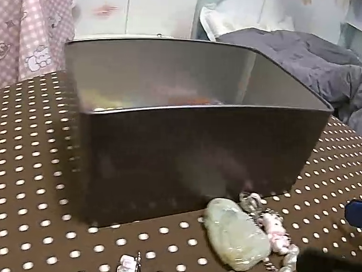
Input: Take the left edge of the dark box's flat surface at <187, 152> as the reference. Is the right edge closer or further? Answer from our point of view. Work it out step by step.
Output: Normal (right, down, forward): [0.38, 0.58, -0.72]
Result: further
